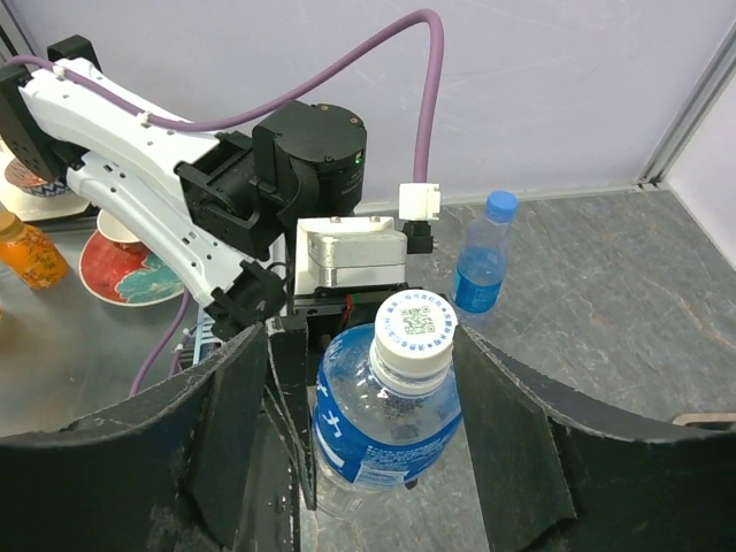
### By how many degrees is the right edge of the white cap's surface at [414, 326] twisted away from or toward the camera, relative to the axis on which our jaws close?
1 degree toward

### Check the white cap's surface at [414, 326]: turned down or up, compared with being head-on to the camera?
up

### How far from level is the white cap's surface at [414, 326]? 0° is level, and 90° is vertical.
2 degrees

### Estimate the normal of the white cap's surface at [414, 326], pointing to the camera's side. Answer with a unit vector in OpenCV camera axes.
x=-0.02, y=-0.60, z=-0.80

